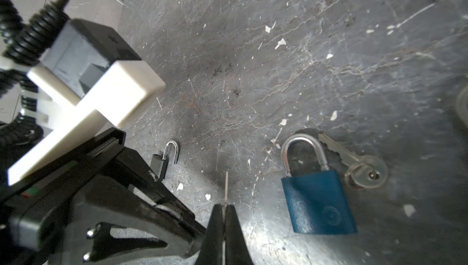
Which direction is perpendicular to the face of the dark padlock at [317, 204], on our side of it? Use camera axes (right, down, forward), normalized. (-0.57, -0.17, -0.80)
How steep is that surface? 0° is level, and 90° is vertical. 3 deg
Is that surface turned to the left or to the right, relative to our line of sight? left
